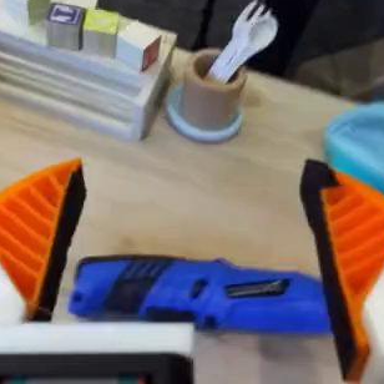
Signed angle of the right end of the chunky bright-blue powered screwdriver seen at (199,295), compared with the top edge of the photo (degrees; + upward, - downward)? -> -6
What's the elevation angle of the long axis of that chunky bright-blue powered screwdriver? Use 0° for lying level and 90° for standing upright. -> 4°.
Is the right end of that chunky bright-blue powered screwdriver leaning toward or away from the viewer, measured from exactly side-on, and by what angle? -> 7° away.
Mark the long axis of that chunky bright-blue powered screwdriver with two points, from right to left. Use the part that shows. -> (329,309) and (72,281)
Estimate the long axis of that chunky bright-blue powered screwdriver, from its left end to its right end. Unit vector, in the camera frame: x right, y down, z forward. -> (0.99, 0.12, 0.07)
